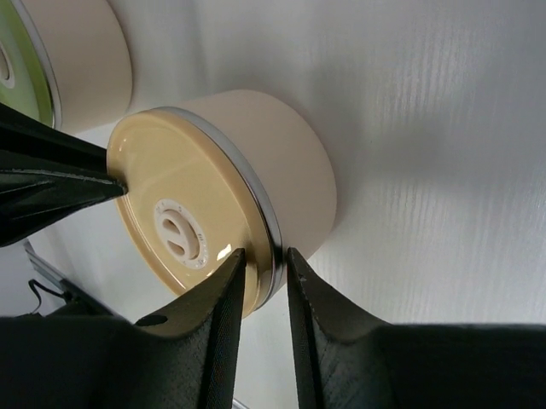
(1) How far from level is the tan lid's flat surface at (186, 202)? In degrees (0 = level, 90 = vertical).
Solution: 1 degree
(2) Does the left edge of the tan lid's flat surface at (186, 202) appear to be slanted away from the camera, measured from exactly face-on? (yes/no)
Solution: yes
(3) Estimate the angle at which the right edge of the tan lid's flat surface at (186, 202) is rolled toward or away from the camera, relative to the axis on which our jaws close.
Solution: 38 degrees toward the camera
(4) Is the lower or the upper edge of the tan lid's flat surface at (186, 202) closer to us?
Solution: the upper edge
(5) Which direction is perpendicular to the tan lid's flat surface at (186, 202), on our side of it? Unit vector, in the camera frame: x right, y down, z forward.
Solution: [-0.61, 0.40, -0.68]
